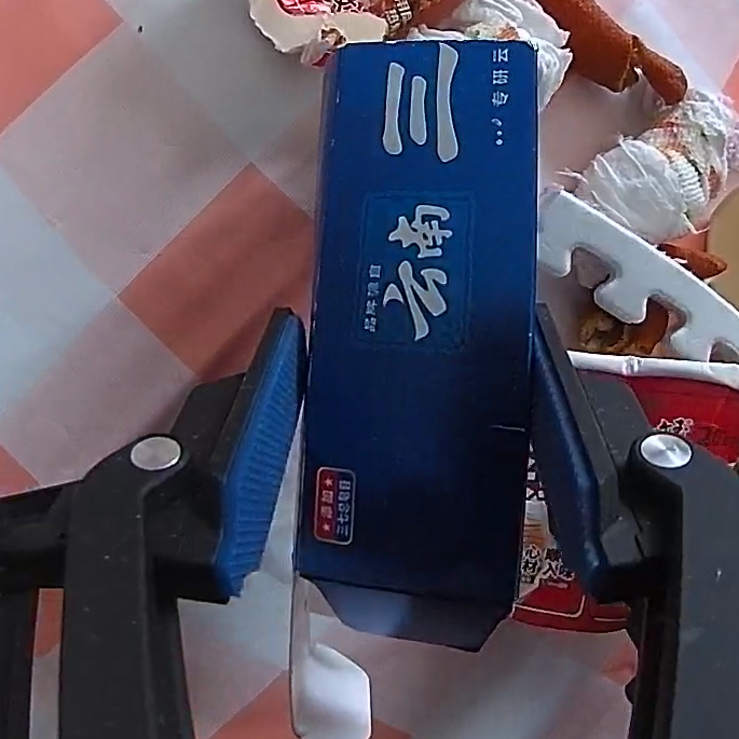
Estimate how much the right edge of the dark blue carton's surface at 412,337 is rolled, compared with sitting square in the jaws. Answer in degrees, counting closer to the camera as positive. 8
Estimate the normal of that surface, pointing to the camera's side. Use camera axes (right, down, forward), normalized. [-0.19, 0.03, -0.98]
